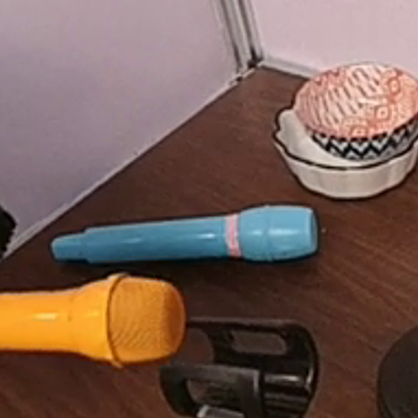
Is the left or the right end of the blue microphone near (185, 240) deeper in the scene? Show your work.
Ends: right (316, 232); left (53, 249)
Axis, left to right (right, down, forward): x=0.95, y=-0.08, z=-0.32
Result: Left
